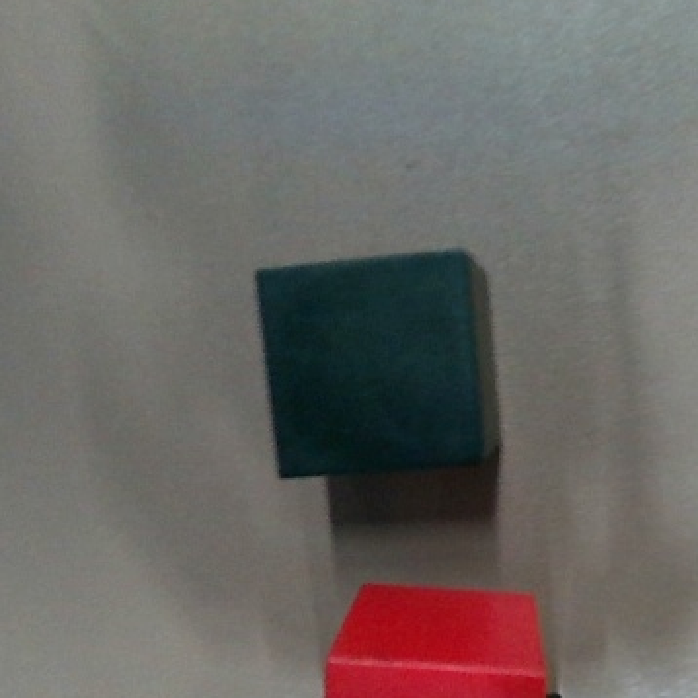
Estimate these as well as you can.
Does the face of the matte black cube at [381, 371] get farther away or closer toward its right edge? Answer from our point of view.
Closer

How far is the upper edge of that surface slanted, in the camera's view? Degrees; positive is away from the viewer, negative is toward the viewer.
-3

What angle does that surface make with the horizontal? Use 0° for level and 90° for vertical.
2°

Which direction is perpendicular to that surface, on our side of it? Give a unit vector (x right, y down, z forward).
x=-0.28, y=0.03, z=-0.96

